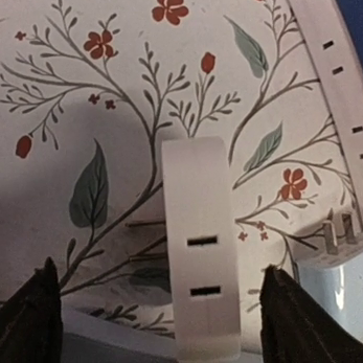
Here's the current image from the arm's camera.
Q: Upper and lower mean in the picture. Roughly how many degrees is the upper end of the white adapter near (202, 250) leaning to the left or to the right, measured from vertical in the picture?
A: 4 degrees left
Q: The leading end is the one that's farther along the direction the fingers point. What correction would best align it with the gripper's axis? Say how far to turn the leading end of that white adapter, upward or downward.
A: turn it 52 degrees down
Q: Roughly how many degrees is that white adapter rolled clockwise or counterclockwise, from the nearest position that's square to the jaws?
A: 5 degrees CCW
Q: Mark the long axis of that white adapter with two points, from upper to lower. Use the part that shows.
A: (193, 138) and (210, 362)
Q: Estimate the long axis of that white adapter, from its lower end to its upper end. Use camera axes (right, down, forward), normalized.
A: (-0.08, -1.00, 0.00)
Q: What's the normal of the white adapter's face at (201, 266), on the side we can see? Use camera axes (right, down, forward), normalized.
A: (0.04, 0.01, -1.00)
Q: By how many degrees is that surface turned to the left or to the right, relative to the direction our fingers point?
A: 1 degree left
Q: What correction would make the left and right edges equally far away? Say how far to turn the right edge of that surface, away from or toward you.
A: turn it 6 degrees toward me
